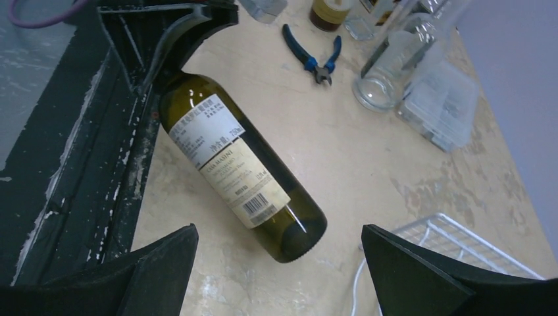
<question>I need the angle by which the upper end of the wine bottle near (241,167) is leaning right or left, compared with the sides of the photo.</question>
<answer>39 degrees left.</answer>
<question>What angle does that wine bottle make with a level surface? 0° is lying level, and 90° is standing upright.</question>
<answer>11 degrees.</answer>
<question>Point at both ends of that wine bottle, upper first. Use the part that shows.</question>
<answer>(171,80) and (308,250)</answer>
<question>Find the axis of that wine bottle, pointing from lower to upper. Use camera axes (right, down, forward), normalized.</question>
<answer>(-0.62, -0.78, -0.04)</answer>
